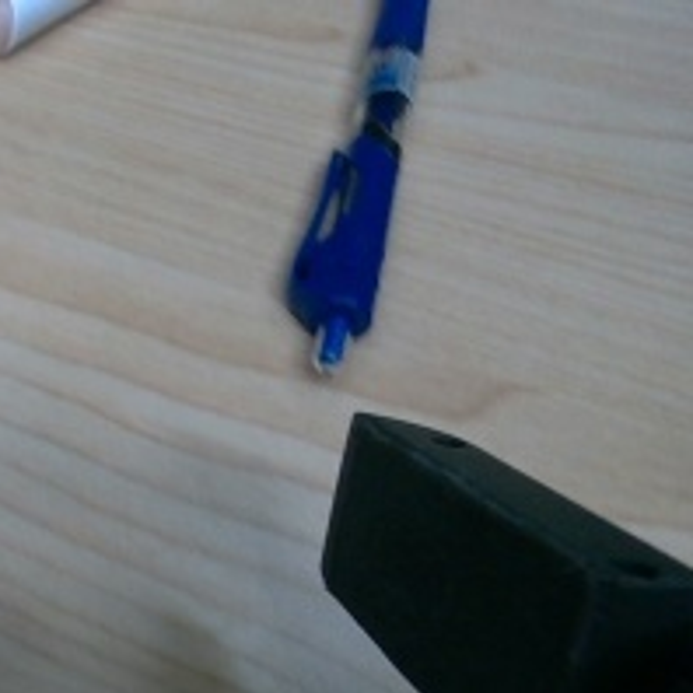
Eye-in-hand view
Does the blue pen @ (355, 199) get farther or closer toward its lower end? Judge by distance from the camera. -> closer
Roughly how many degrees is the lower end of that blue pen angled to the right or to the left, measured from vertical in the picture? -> 15° left
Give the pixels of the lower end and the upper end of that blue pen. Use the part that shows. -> (309, 370) and (410, 1)
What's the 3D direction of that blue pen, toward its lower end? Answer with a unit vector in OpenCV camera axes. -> (-0.15, 0.74, -0.65)
